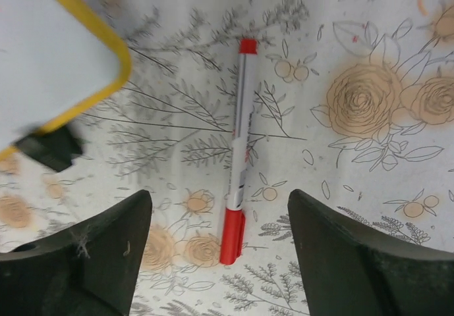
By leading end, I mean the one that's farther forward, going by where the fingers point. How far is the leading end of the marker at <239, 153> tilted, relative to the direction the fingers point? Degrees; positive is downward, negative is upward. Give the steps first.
Ends: upper <249, 38>; lower <230, 265>
Axis, lower to upper (right, down, forward): x=0.07, y=-0.97, z=-0.23
Fingers: x=-0.01, y=-0.76, z=0.65
Result: -54
